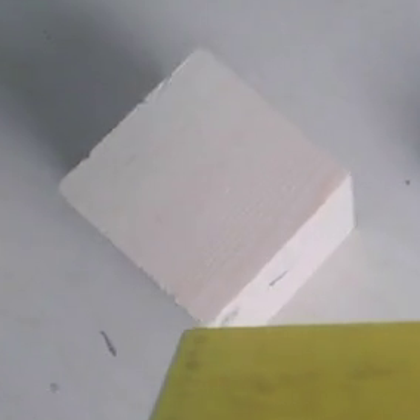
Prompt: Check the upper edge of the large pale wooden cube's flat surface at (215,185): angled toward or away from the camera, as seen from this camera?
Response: away

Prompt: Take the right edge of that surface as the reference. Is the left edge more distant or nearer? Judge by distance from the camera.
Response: more distant

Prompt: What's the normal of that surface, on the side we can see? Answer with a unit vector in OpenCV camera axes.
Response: (-0.19, -0.29, -0.94)

